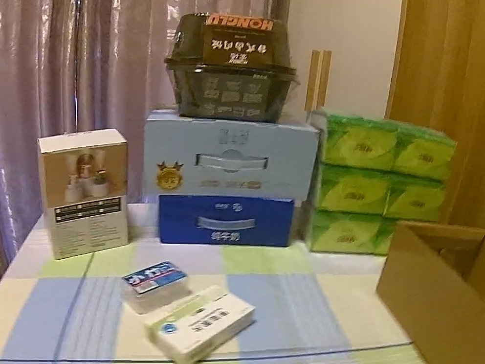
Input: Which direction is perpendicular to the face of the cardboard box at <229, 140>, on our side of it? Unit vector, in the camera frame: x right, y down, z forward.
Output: [0.14, 0.31, -0.94]
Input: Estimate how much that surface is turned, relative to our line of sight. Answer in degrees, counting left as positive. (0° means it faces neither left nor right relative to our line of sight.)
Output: -6
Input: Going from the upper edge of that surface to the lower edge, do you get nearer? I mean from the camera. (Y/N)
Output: N
